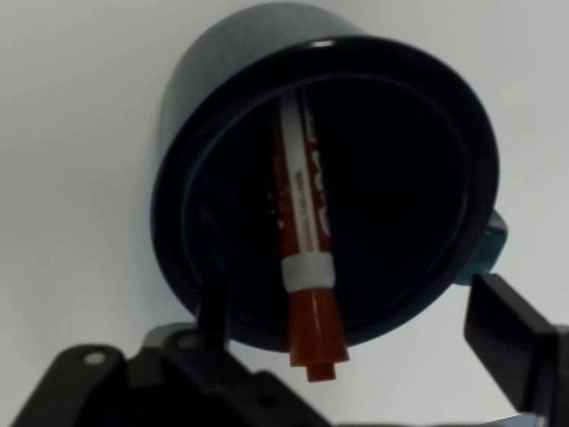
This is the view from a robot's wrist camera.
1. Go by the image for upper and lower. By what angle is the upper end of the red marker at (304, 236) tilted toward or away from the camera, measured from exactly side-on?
17 degrees away from the camera
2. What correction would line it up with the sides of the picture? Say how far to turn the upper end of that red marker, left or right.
turn it 6 degrees right
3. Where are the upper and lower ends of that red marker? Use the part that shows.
(289, 91) and (320, 380)
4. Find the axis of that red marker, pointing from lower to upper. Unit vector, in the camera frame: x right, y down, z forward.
(-0.09, -0.95, 0.31)
